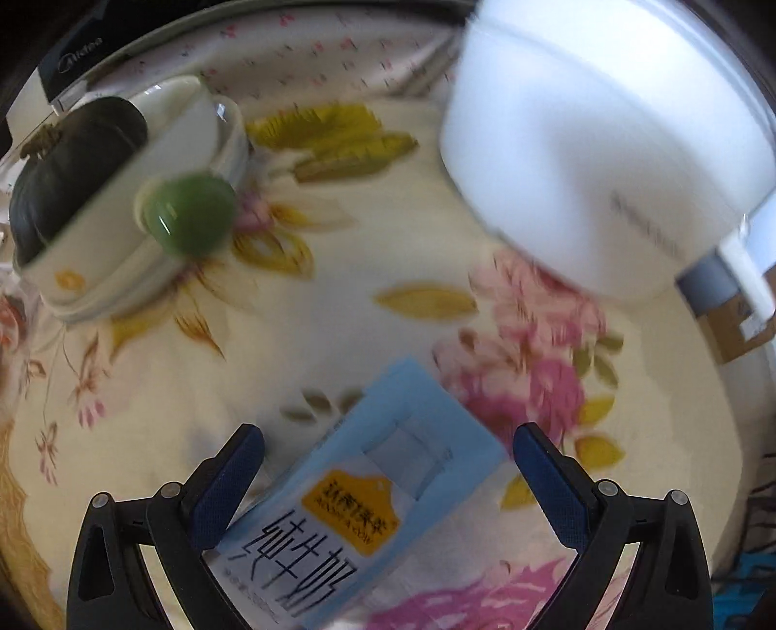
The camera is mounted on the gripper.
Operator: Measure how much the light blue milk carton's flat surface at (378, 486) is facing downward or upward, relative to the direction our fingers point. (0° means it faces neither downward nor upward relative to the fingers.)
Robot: upward by 35°
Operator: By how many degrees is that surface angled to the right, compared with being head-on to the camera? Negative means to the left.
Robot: 8
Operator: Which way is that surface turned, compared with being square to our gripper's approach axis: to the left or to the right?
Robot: to the right
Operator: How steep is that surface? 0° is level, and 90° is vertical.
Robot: 4°
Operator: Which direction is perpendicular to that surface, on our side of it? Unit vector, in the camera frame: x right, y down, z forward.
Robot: [0.18, -0.41, -0.89]
